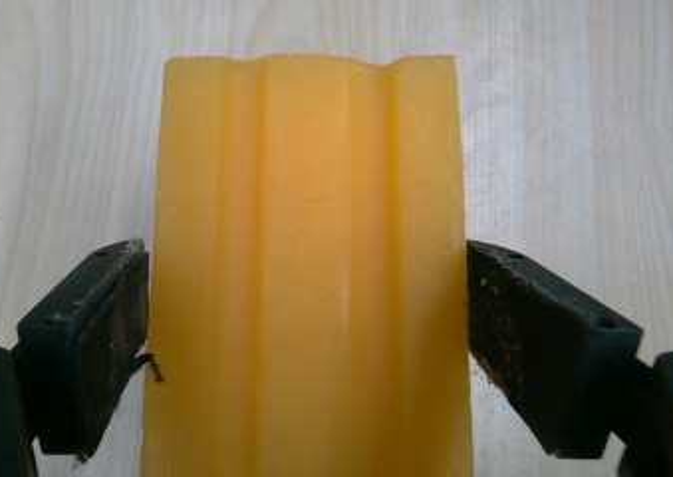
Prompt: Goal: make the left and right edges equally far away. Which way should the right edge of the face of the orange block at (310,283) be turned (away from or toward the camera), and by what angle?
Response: turn it toward the camera by 4 degrees

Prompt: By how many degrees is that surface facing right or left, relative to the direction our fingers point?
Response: left by 2 degrees

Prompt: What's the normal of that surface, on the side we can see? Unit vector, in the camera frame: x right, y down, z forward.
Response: [0.13, -0.13, -0.98]

